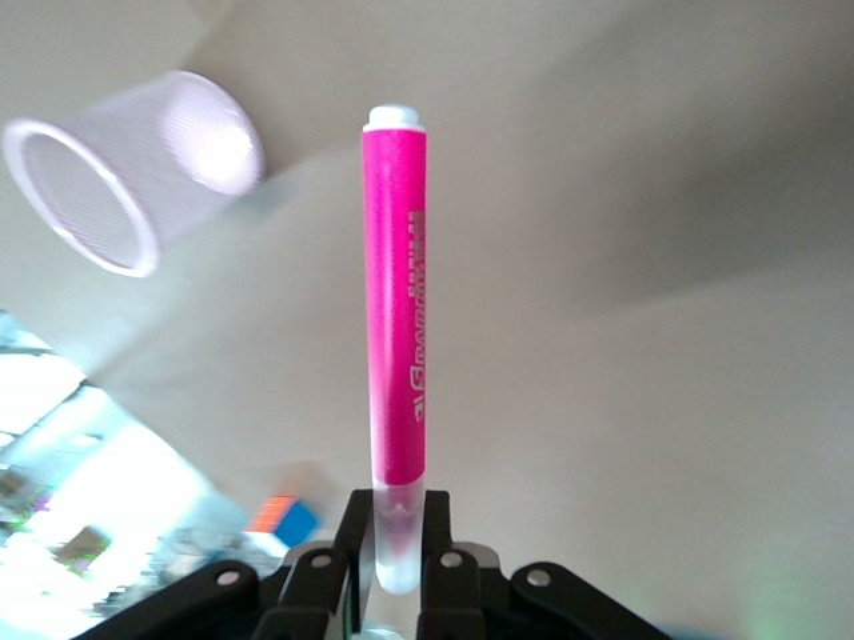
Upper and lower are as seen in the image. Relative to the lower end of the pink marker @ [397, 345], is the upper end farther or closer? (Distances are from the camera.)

Closer.

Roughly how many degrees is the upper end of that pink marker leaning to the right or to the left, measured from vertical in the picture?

0 degrees.

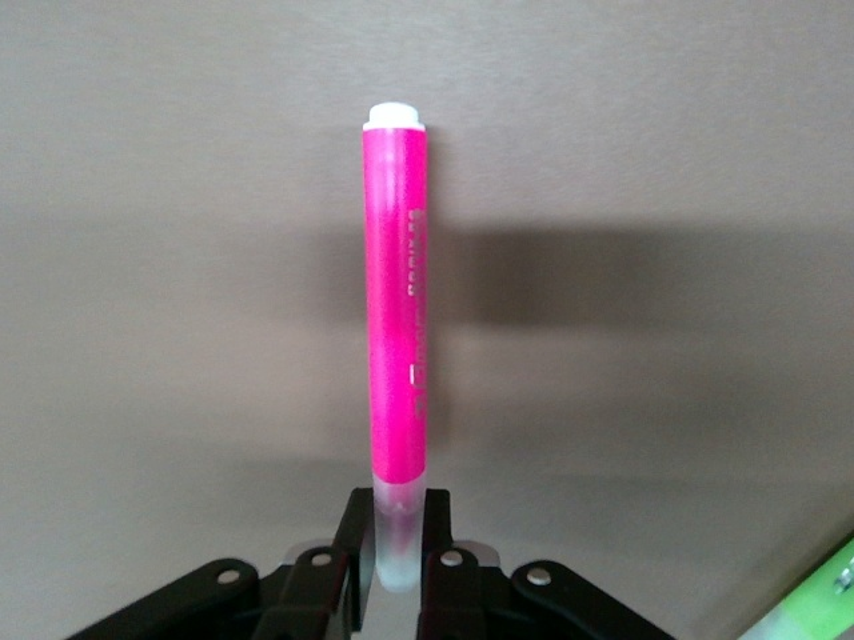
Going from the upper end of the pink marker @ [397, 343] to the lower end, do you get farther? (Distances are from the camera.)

Yep.

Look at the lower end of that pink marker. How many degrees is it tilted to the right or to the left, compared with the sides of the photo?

0 degrees.

